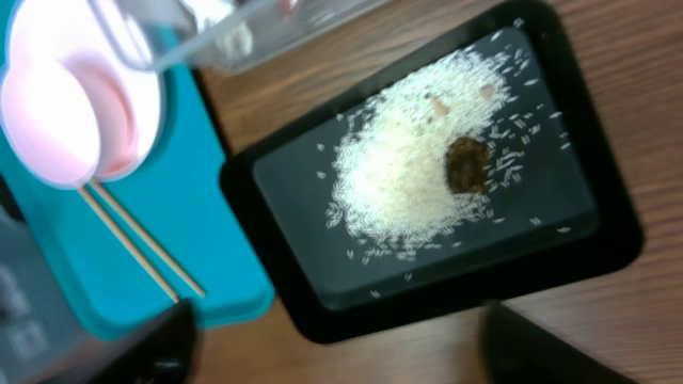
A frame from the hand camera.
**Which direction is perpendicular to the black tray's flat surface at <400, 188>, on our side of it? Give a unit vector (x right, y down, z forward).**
[-0.28, 0.28, -0.92]

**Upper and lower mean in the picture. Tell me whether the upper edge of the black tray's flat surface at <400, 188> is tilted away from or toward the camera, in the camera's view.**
Toward the camera.

